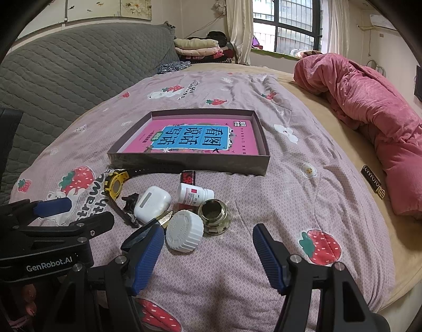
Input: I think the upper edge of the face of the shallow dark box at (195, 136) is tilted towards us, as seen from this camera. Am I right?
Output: no
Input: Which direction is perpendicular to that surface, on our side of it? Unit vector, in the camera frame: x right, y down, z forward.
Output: x=-0.03, y=-0.78, z=-0.63
